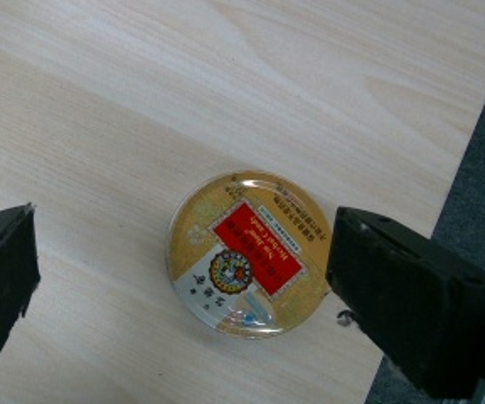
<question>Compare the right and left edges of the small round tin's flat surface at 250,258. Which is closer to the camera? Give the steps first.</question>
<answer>Normal (right, down, forward): x=0.26, y=-0.08, z=-0.96
Result: Left</answer>
